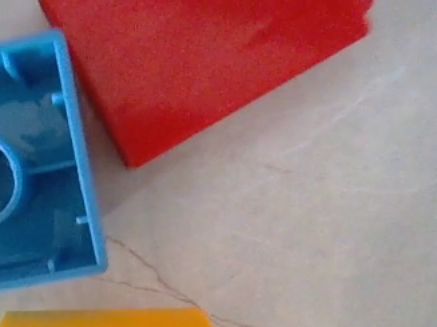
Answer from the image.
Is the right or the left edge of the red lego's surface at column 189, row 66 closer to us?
Left

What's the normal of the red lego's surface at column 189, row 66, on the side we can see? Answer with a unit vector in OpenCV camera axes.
[0.20, -0.03, -0.98]

